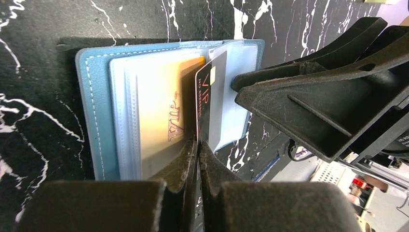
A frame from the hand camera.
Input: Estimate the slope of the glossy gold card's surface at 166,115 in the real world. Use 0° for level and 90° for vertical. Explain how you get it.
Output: Normal (right, down, forward): x=0.73, y=0.35, z=-0.60
Up: x=0.70, y=0.39, z=-0.60
Result: 3 degrees
